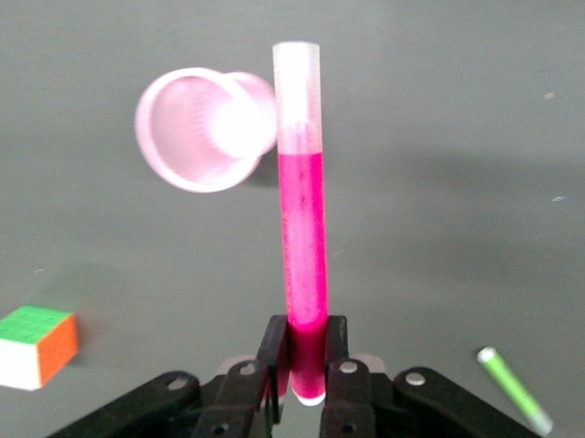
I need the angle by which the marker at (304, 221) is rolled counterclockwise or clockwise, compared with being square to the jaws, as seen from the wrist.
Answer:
0 degrees.
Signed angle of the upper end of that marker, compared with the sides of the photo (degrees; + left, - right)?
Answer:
2
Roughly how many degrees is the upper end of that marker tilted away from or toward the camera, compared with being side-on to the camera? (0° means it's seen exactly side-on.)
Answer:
Toward the camera by 16 degrees.
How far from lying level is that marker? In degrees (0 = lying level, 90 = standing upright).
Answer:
7 degrees.
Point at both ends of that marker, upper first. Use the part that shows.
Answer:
(297, 42) and (311, 404)
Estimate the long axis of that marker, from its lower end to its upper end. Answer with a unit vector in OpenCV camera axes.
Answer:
(-0.05, -0.97, -0.23)
